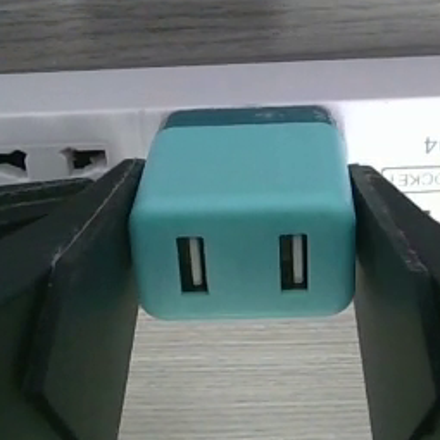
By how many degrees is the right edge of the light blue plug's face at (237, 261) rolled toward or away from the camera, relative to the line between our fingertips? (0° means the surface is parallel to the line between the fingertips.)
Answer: 4 deg toward the camera
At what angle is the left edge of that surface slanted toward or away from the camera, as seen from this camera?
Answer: 7 deg away from the camera
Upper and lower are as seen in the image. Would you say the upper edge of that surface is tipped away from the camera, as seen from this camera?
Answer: No
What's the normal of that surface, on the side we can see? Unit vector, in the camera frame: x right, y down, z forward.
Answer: (-0.12, 0.48, -0.87)
